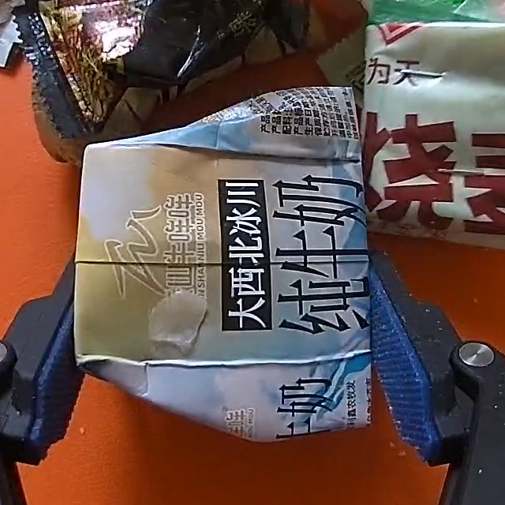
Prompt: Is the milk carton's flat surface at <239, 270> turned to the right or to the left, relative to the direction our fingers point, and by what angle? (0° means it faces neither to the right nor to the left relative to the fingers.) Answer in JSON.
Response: {"direction": "right", "degrees": 9}

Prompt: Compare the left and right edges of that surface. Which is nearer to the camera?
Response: left

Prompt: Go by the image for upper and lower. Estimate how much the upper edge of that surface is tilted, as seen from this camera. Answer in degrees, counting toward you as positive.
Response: -3

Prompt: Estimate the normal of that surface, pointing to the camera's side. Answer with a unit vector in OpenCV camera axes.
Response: [0.18, -0.08, -0.98]

